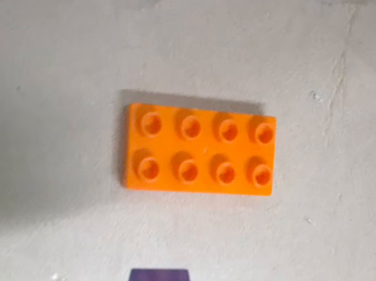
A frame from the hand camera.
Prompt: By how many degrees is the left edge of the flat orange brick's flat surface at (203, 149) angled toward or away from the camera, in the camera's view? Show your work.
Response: Normal (right, down, forward): [0.30, -0.11, -0.95]
Result: Toward the camera by 20°.

